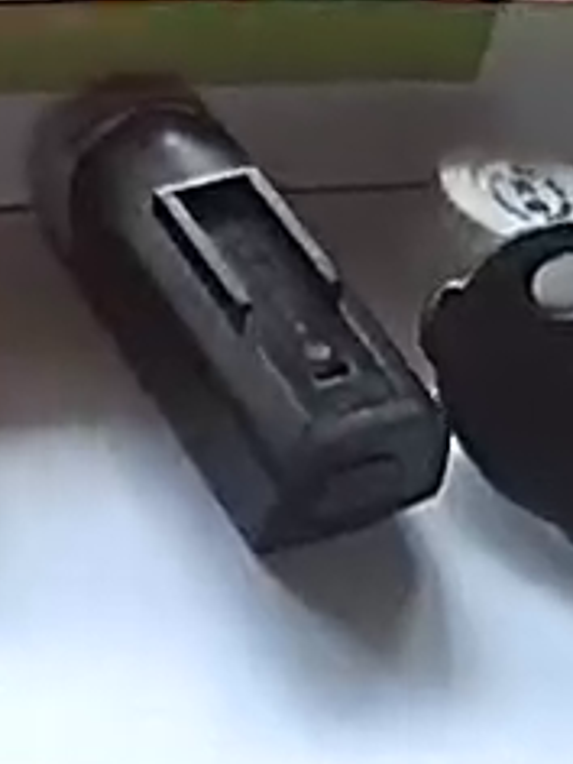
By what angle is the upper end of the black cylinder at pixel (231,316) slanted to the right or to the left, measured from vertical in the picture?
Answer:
33 degrees to the left
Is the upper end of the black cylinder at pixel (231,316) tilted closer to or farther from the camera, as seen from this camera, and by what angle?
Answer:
33 degrees farther from the camera
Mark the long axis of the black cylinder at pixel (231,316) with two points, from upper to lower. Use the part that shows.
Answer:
(84,99) and (374,537)
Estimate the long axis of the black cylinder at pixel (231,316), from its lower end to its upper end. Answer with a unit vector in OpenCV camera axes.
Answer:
(-0.47, -0.72, 0.51)
